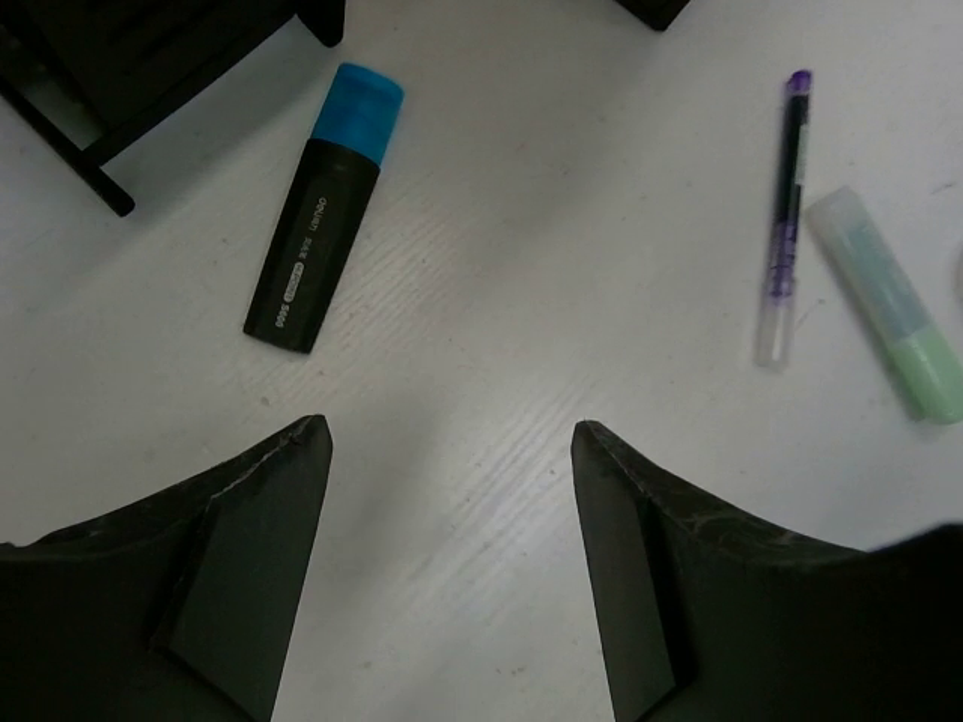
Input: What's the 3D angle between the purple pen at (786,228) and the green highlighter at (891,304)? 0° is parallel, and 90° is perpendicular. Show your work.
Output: Ends: lower (772,369); upper (801,72)
Axis, upper to lower (right, down, forward): [-0.16, 0.98, -0.14]
Other ends: upper (828,196); lower (961,421)
Other axis, lower to upper: [-0.49, -0.87, 0.03]
Result: 39 degrees.
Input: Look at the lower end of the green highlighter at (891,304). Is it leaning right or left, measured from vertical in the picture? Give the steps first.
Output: Ends: lower (961,421); upper (828,196)
Result: Right.
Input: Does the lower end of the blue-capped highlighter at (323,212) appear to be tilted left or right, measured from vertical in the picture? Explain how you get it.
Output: Ends: lower (275,345); upper (374,71)
Result: Left.
